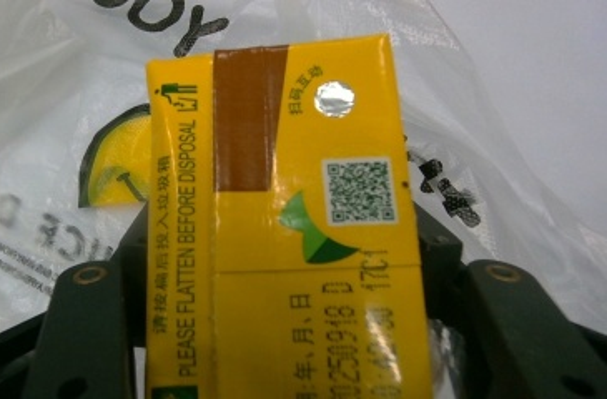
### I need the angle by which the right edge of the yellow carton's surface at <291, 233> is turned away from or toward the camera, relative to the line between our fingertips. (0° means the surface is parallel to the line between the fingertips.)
Toward the camera by 6 degrees.

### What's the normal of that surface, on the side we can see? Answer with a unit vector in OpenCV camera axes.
x=0.04, y=-0.16, z=-0.99

